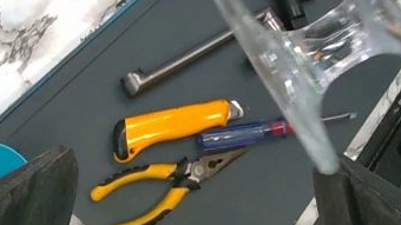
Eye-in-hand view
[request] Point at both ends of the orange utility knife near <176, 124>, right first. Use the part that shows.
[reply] <242, 106> and <109, 142>
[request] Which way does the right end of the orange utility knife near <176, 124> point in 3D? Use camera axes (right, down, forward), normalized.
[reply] (0.89, -0.23, 0.40)
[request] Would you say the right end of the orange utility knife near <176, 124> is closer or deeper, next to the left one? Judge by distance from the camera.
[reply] Deeper
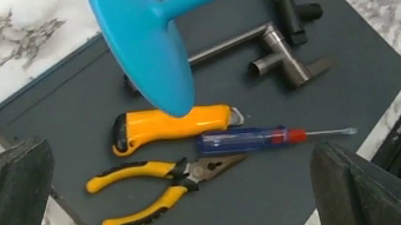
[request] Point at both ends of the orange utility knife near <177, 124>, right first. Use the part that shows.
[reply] <242, 113> and <110, 136>
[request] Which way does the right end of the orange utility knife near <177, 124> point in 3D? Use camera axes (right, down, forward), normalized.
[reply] (0.87, -0.14, 0.47)
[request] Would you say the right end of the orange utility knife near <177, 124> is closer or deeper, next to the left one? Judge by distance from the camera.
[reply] Deeper
